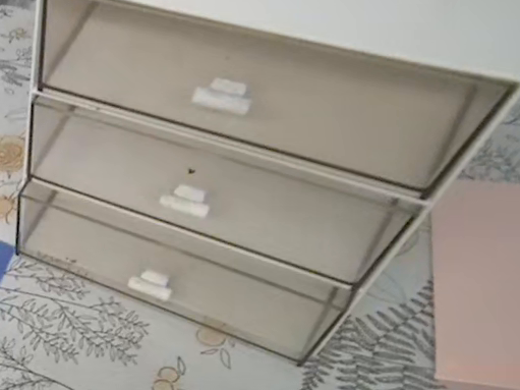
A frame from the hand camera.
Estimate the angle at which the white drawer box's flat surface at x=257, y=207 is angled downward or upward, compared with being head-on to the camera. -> Downward by 41°.
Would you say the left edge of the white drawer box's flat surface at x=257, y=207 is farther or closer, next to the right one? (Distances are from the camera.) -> Farther.
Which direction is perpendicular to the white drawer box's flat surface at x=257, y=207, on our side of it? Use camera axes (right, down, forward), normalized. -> [-0.25, 0.62, -0.74]
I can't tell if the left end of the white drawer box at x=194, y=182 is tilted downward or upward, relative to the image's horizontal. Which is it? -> Upward.
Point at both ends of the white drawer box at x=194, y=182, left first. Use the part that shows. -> x=24, y=124 and x=394, y=252
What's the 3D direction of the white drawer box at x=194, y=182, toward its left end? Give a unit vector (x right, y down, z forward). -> [-0.91, -0.41, -0.01]
